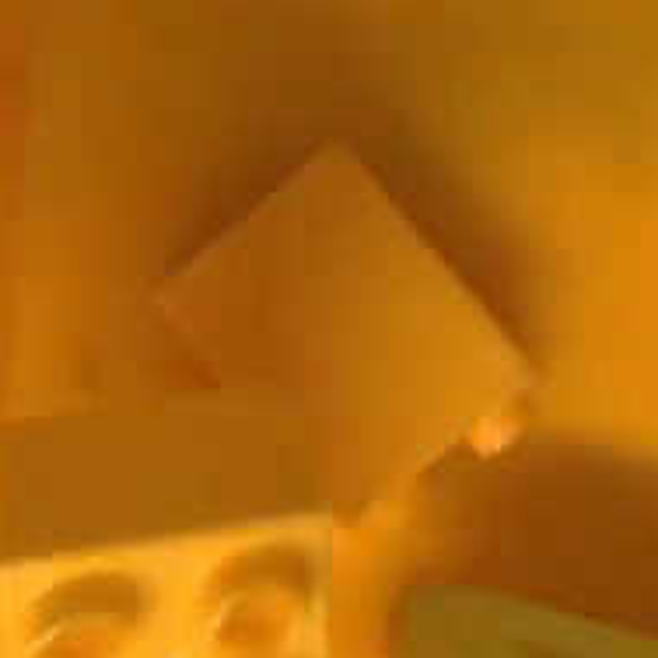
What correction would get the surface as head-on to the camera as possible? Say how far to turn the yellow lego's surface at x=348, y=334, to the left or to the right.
0°
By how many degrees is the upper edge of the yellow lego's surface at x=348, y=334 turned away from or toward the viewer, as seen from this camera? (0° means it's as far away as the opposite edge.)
6° toward
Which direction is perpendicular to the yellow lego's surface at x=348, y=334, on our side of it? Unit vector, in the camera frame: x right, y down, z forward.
(-0.01, 0.11, -0.99)
